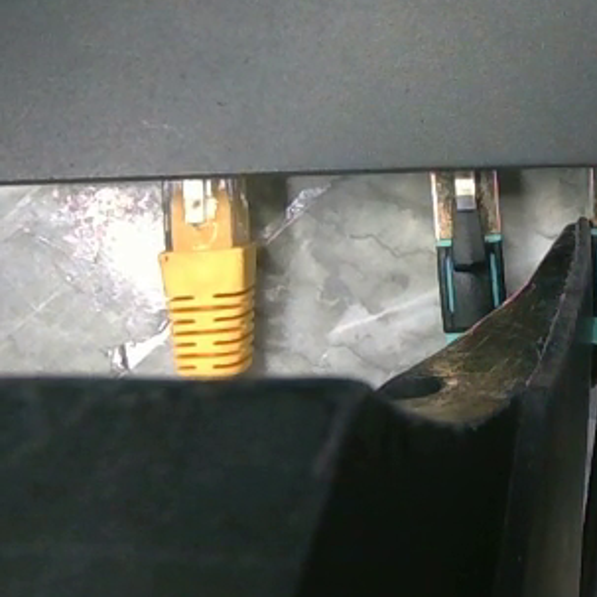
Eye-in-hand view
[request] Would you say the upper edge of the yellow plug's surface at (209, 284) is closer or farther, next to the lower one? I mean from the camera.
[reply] closer
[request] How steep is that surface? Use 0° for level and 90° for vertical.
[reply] 8 degrees
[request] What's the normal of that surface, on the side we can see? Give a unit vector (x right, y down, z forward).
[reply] x=-0.05, y=0.17, z=-0.98
